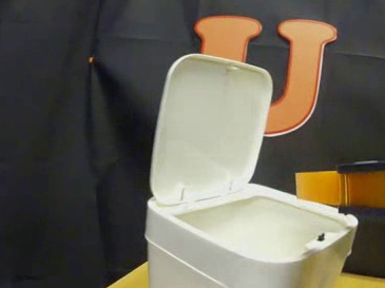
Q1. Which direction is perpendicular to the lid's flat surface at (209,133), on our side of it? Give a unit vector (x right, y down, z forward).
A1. x=0.69, y=0.22, z=-0.69

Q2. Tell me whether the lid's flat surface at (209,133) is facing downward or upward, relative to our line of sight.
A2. Downward.

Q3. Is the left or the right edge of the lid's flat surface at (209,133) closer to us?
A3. The left edge.

